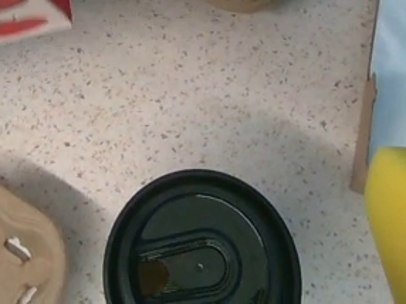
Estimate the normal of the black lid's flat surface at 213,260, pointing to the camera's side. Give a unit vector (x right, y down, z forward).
x=-0.05, y=-0.26, z=-0.97
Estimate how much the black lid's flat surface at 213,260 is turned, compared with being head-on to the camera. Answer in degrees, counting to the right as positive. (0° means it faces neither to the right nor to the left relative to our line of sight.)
-2
